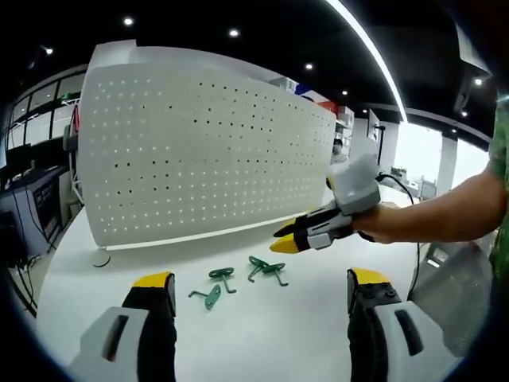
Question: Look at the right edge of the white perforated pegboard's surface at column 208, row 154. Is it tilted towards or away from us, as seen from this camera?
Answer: away from us

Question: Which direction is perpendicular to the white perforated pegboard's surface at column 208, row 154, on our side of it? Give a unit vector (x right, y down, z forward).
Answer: [0.54, 0.30, -0.78]

